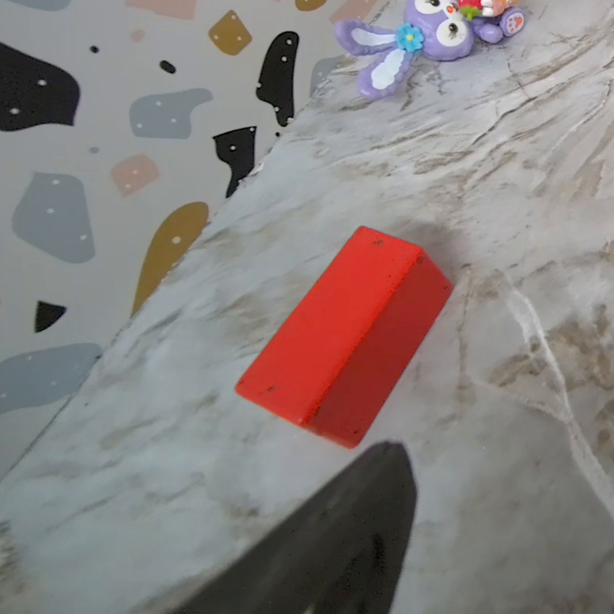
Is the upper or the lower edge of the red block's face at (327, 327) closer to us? the lower edge
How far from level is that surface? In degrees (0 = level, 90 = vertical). 5°
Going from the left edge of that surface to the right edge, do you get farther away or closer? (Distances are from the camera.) closer
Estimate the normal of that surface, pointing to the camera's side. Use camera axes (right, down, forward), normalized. (-0.51, -0.42, -0.75)
